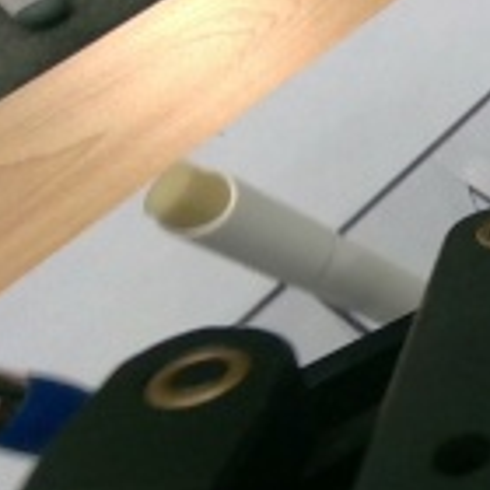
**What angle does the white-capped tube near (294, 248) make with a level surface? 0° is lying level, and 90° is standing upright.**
61°

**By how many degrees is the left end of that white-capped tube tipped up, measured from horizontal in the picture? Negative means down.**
26

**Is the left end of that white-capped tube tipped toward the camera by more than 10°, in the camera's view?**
yes

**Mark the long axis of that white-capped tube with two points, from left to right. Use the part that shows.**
(157, 181) and (414, 307)

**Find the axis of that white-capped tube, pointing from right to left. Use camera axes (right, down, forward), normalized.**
[-0.78, -0.43, -0.46]

